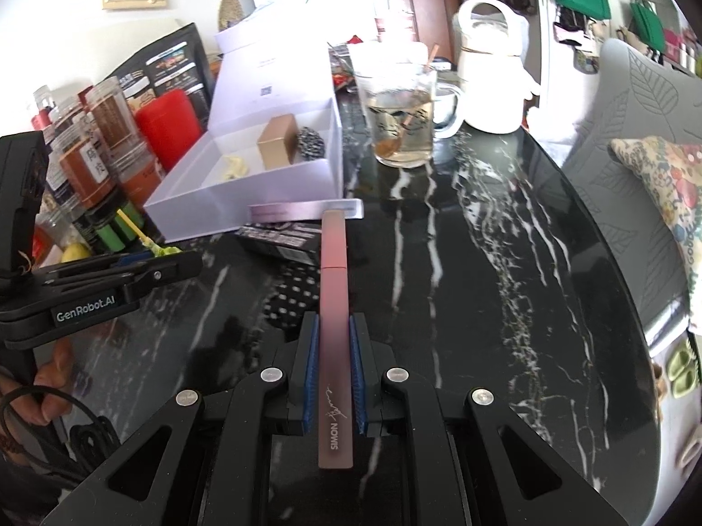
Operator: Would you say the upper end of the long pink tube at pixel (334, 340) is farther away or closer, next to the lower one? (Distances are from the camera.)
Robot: Farther away.
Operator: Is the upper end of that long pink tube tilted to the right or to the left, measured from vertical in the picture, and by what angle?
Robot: To the left by 1 deg.
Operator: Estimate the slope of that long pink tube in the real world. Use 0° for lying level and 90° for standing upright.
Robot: 7 deg.
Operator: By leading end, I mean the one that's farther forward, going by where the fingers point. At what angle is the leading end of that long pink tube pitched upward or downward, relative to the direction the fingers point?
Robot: Upward by 37 deg.
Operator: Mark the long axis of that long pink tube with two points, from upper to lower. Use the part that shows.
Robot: (332, 210) and (335, 469)
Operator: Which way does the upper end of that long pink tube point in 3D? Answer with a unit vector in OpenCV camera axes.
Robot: x=-0.05, y=-0.82, z=0.56
